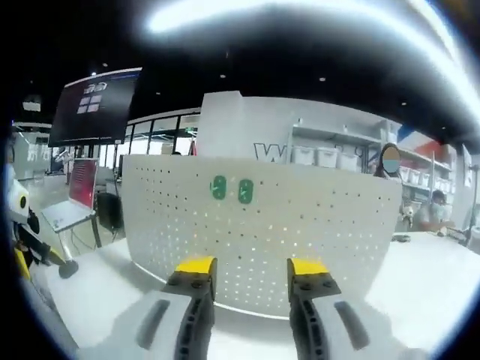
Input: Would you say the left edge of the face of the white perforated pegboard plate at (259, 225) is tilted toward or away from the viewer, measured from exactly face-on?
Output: Away
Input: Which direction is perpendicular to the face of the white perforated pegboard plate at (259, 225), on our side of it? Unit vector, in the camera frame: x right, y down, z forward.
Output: (-0.28, 0.05, -0.96)
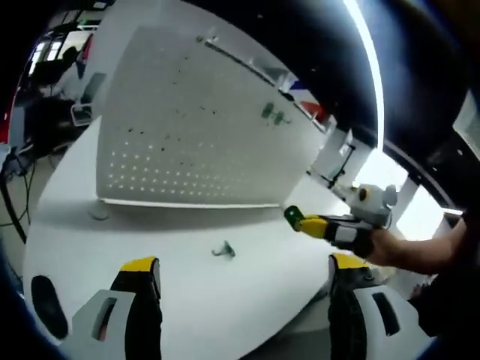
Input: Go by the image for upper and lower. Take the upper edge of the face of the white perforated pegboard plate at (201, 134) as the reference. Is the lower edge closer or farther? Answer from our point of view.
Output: Farther
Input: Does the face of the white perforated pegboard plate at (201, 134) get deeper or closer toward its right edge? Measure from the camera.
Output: Deeper
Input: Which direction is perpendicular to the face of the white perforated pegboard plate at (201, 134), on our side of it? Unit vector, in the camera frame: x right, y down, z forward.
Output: (0.50, 0.57, -0.65)
